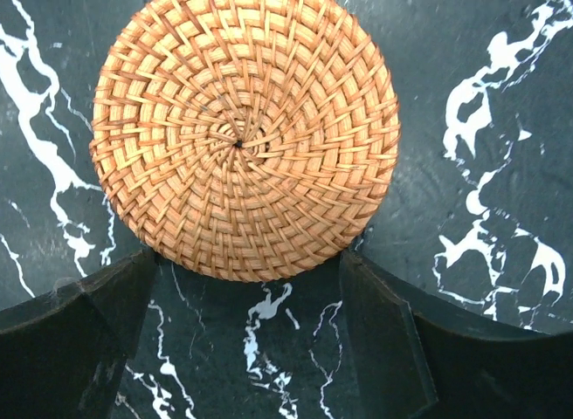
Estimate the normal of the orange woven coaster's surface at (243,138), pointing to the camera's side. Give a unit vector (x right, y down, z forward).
(-0.02, 0.23, -0.97)
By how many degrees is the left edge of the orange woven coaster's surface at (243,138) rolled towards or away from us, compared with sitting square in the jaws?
5° away from us.
